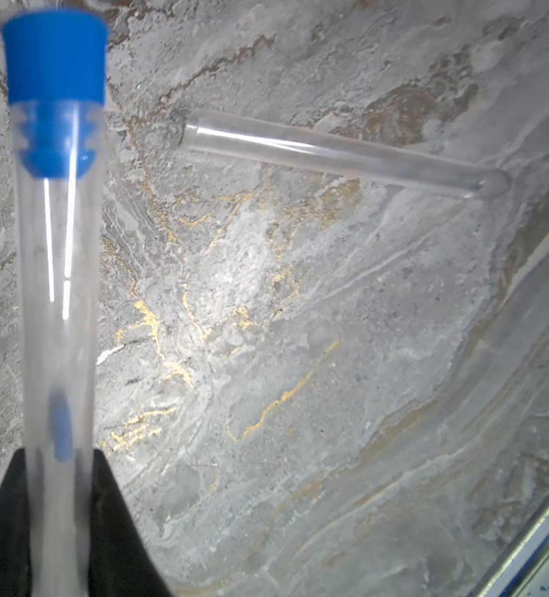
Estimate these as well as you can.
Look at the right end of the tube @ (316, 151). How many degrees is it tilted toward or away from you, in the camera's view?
40 degrees away
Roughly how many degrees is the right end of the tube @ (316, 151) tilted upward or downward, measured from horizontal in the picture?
10 degrees down
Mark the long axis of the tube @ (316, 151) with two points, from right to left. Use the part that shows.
(510, 185) and (184, 126)
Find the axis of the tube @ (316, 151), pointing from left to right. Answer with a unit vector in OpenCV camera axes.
(0.80, 0.12, 0.59)
